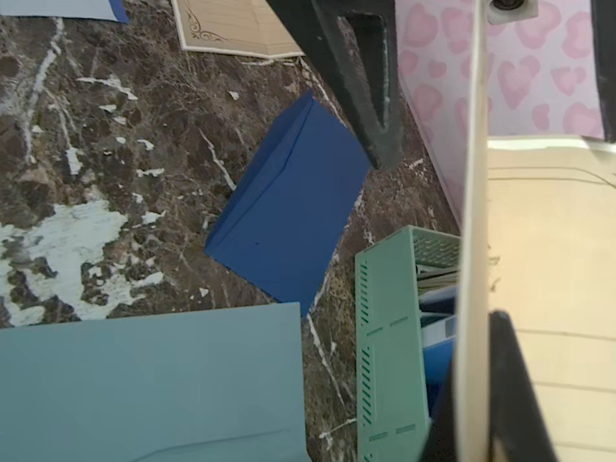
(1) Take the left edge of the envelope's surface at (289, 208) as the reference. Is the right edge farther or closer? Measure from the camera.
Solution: Farther.
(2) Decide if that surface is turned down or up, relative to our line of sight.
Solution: Up.
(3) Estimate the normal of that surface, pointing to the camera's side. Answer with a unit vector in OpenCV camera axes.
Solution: x=0.54, y=-0.32, z=-0.78
